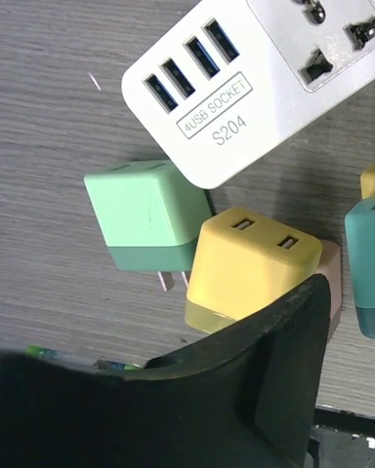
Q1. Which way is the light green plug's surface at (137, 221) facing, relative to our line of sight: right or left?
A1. left

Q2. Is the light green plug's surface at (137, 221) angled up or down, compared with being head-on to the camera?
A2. down

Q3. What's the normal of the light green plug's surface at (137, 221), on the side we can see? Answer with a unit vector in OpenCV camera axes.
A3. [-0.54, 0.38, -0.75]

